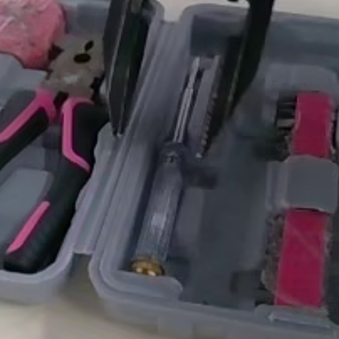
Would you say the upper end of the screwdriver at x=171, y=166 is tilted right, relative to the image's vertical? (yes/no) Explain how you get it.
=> Ends: upper x=196, y=56; lower x=146, y=275
Result: Yes.
